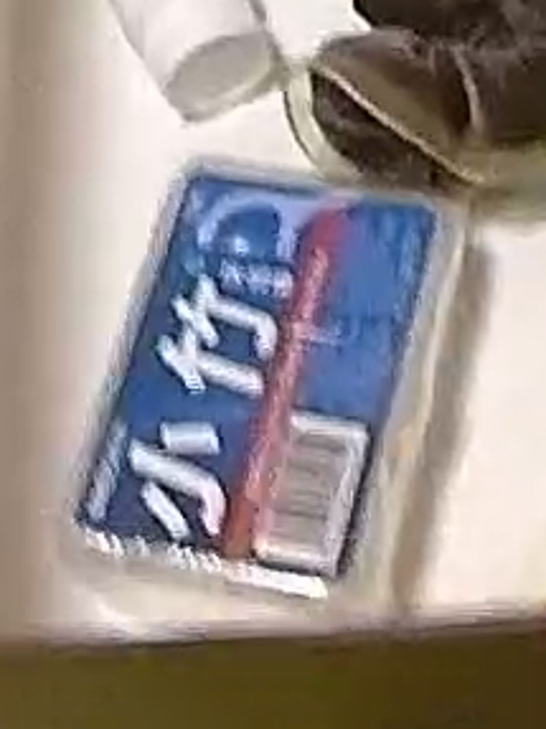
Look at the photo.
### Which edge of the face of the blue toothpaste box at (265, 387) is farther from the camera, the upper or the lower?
The upper edge.

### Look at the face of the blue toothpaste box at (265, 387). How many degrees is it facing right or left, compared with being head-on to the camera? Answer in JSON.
{"direction": "left", "degrees": 8}

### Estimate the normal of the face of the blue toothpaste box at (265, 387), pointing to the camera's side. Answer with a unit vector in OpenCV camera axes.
(-0.13, -0.45, -0.88)

